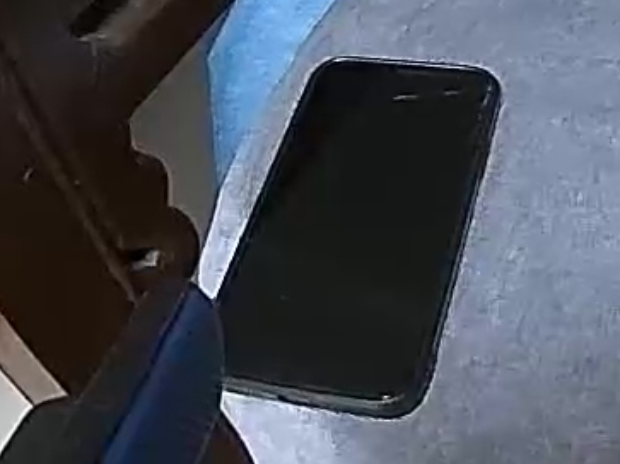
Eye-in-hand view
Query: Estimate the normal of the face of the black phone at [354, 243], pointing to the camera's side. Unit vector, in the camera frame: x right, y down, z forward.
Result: (-0.23, -0.61, -0.76)
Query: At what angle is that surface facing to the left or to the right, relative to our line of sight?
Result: 14 deg left.
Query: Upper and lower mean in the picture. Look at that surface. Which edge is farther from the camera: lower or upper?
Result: Upper.
